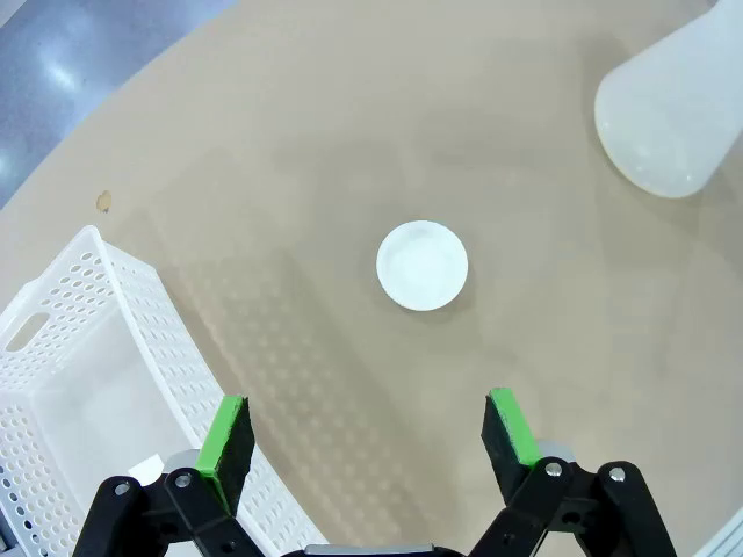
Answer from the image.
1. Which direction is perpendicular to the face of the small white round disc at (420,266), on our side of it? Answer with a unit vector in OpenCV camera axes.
(-0.01, -0.18, -0.98)
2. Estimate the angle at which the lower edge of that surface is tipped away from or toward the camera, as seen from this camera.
Toward by 12 deg
